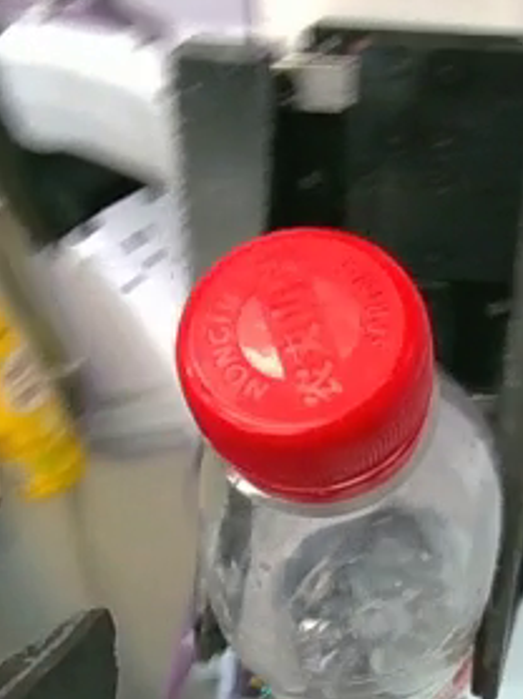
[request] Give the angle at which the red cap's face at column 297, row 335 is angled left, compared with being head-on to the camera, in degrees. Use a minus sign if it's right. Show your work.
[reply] Normal (right, down, forward): x=-0.15, y=-0.44, z=-0.89
Result: 8
